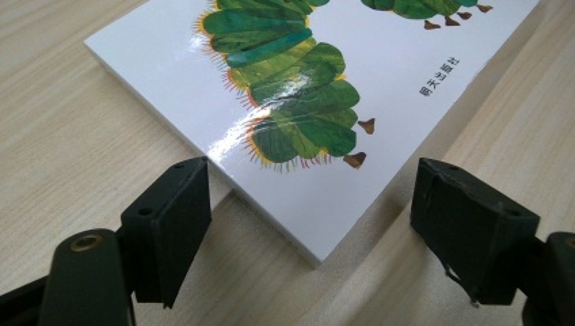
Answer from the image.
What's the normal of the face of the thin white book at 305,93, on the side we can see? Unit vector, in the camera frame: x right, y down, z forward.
x=0.02, y=-0.41, z=-0.91
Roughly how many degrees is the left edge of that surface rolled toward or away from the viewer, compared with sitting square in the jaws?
toward the viewer by 1 degree
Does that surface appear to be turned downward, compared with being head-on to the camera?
no
